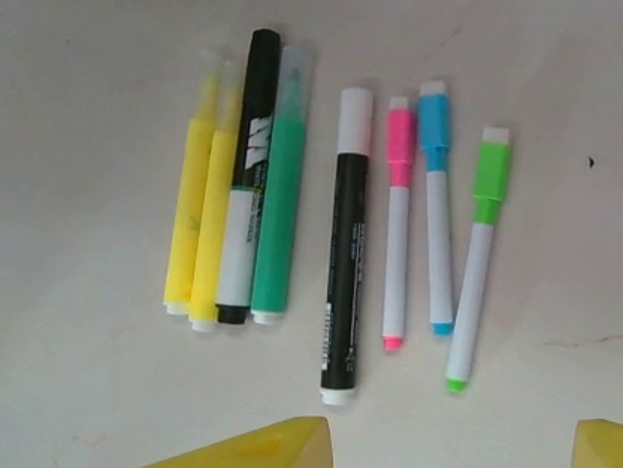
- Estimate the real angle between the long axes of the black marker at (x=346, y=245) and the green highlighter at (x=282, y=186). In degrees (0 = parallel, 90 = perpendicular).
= 2°
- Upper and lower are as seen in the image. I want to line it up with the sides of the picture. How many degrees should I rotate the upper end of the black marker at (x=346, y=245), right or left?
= turn it 4° left
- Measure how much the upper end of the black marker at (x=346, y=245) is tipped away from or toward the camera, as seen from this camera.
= 5° away from the camera
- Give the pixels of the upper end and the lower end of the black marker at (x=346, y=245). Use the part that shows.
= (x=357, y=88) and (x=336, y=404)
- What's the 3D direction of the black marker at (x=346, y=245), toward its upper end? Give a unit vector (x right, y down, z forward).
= (0.07, -0.99, 0.10)
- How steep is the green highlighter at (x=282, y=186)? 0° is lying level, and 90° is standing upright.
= 1°
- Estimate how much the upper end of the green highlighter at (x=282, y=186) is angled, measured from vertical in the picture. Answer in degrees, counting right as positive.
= 7
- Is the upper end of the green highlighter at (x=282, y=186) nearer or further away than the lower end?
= further away
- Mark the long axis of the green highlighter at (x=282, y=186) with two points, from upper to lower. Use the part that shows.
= (x=299, y=46) and (x=266, y=324)
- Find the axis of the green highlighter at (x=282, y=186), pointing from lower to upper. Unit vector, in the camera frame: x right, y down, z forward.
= (0.11, -0.99, 0.09)
